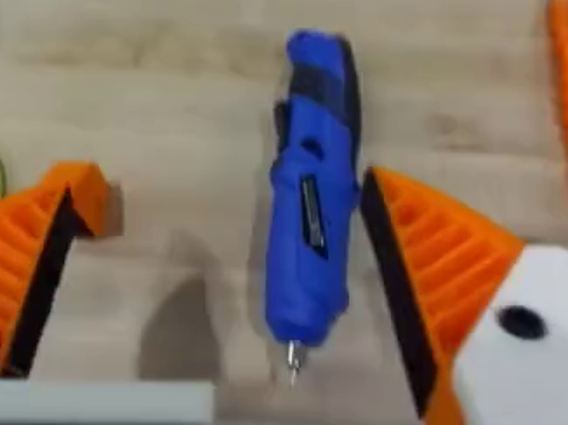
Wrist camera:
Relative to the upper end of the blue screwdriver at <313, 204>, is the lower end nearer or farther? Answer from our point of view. Nearer.
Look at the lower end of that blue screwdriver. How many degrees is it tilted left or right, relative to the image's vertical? Left by 5 degrees.
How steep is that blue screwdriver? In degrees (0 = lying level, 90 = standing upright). 2 degrees.
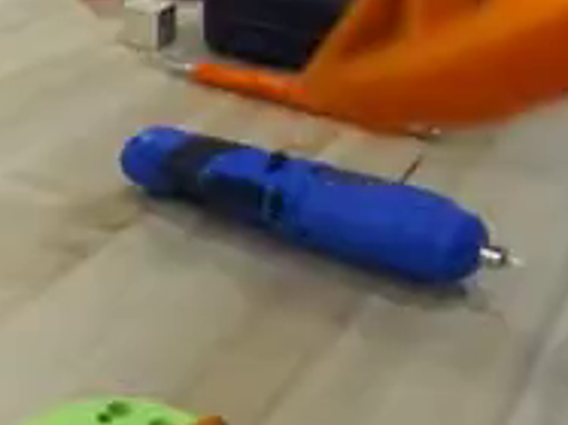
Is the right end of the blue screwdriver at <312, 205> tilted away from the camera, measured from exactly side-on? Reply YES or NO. NO
